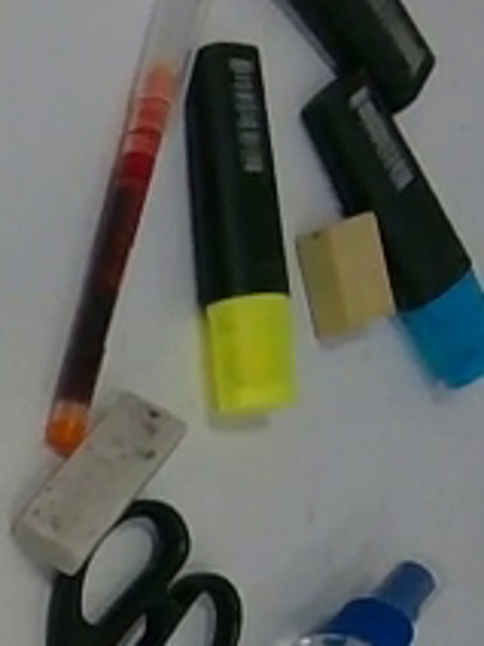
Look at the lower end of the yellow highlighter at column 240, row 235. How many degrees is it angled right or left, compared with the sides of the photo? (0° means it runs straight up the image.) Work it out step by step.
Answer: Ends: lower column 264, row 413; upper column 214, row 44
Result: 8° right
